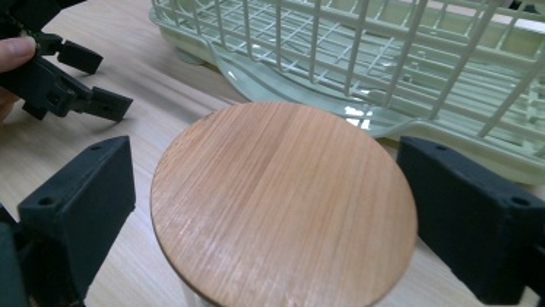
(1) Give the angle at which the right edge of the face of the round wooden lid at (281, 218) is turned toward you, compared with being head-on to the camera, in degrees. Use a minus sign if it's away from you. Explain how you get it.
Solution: Normal (right, down, forward): (0.08, -0.67, -0.74)
Result: -7
